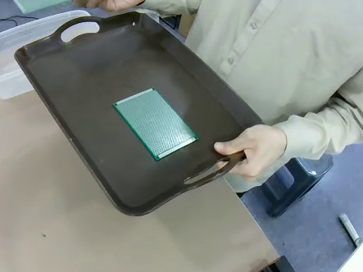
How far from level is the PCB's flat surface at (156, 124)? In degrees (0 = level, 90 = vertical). 3 degrees
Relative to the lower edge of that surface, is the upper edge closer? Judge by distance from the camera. No
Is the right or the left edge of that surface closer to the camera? Left
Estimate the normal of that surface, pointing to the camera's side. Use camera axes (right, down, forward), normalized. (0.26, -0.59, -0.77)
